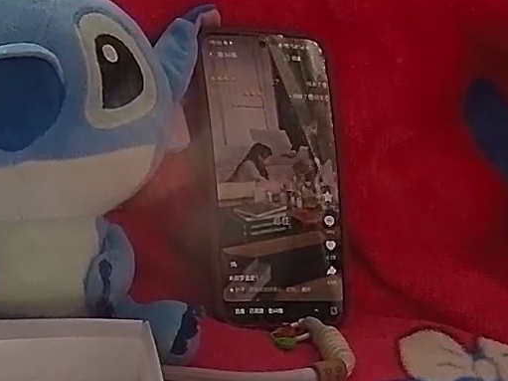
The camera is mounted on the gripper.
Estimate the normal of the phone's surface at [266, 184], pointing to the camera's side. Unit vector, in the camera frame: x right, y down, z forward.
x=0.27, y=-0.09, z=-0.96
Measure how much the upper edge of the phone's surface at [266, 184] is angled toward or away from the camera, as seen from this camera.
Away from the camera by 6°.
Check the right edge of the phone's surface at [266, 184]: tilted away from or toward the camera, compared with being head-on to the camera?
Away from the camera.
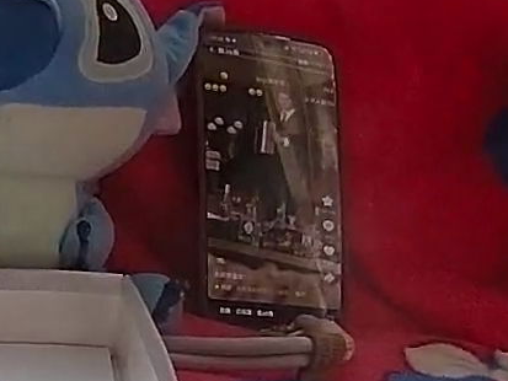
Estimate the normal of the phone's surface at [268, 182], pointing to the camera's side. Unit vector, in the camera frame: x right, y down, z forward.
x=0.31, y=-0.23, z=-0.92
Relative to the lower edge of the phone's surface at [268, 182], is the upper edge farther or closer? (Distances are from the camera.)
Farther.
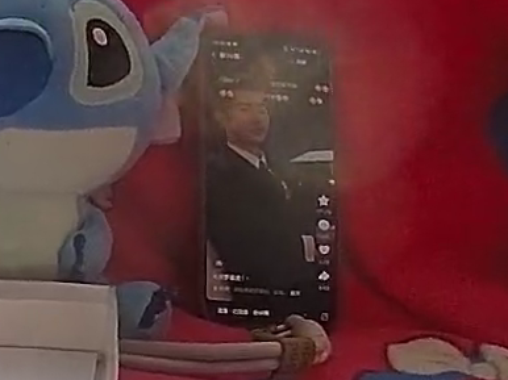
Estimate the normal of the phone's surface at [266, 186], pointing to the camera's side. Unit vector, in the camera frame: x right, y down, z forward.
x=0.20, y=-0.19, z=-0.96
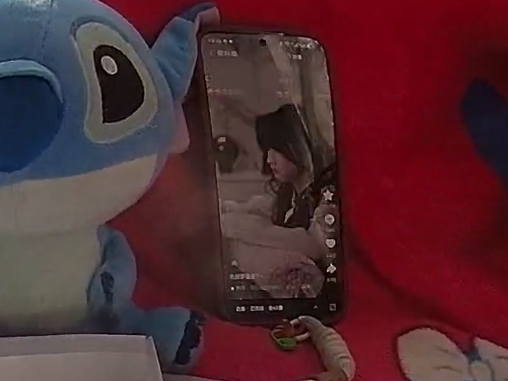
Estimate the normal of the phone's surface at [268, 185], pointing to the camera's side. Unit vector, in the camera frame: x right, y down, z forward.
x=0.29, y=-0.02, z=-0.96
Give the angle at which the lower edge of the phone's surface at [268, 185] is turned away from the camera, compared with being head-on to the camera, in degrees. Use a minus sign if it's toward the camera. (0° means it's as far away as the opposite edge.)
-2
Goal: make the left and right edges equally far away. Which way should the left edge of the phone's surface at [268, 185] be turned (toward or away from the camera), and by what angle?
Turn it away from the camera by 18°.
